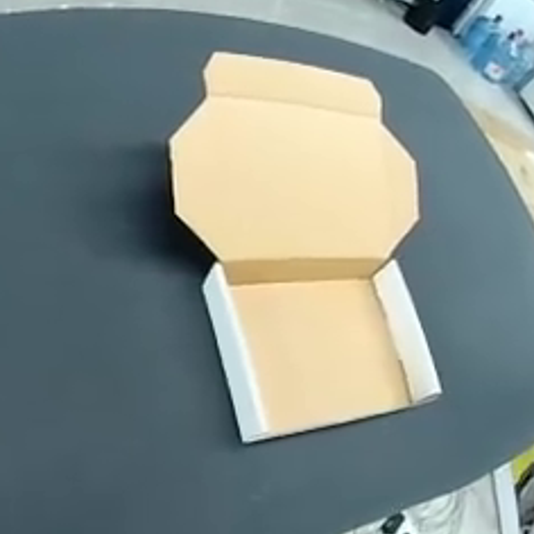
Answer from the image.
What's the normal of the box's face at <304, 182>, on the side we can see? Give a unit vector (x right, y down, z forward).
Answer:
x=0.50, y=0.07, z=-0.86
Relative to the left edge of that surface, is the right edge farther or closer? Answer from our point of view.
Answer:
Farther
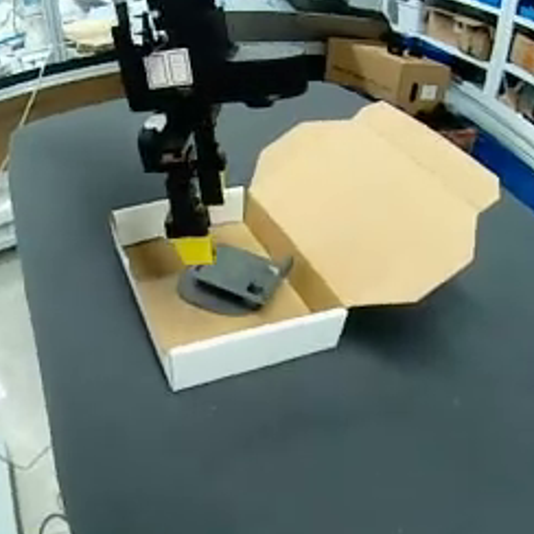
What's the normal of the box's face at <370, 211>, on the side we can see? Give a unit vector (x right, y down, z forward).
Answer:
x=-0.40, y=-0.55, z=-0.73
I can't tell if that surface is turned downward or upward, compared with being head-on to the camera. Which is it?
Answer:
Upward
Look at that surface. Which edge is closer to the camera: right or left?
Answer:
The right edge
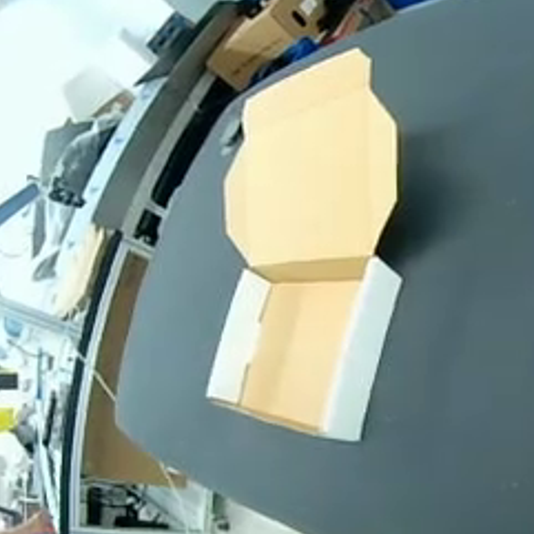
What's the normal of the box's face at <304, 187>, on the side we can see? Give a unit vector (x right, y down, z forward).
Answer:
x=-0.81, y=0.13, z=-0.57
